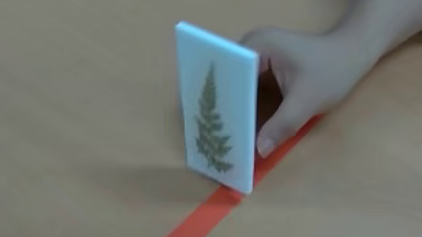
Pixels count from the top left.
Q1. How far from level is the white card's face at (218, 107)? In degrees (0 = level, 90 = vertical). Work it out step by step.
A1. Normal (right, down, forward): (-0.52, 0.54, -0.67)
Up: (0.03, -0.72, -0.70)
Result: 86 deg.

